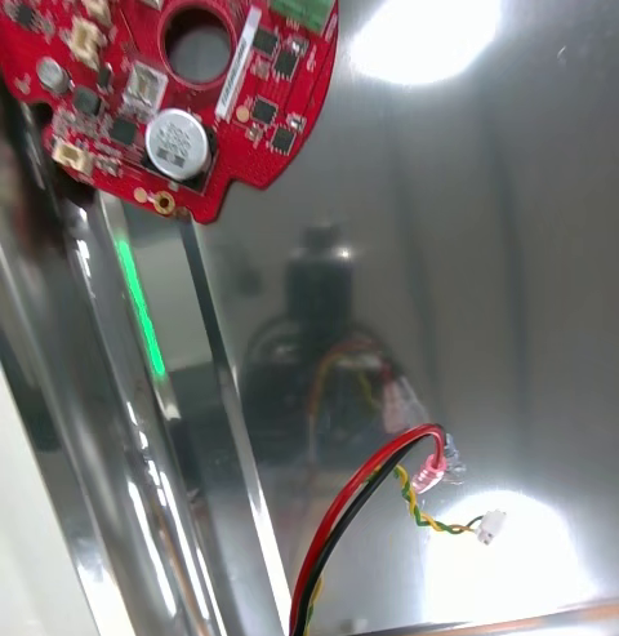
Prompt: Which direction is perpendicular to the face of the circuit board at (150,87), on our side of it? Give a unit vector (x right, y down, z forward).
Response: x=0.11, y=0.15, z=-0.98

